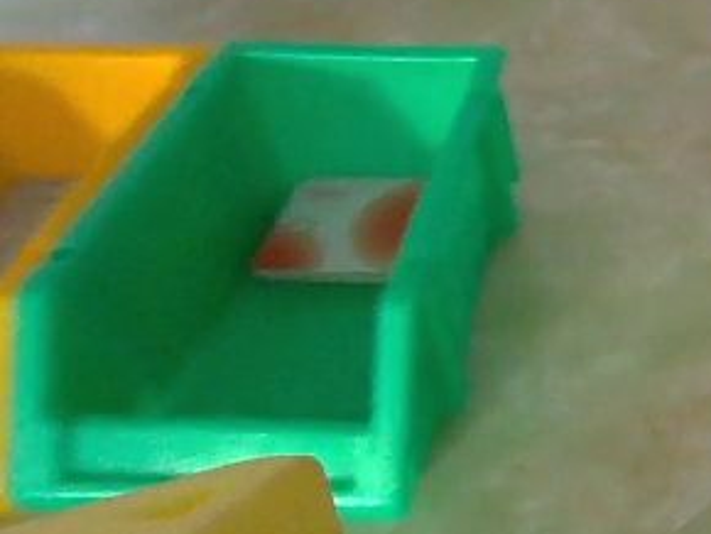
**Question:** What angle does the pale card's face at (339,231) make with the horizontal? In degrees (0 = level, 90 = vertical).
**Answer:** 4 degrees

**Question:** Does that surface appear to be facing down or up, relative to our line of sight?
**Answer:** up

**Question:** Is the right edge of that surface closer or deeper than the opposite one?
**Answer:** closer

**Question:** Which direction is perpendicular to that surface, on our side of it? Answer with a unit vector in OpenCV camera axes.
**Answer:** x=-0.30, y=-0.63, z=-0.71

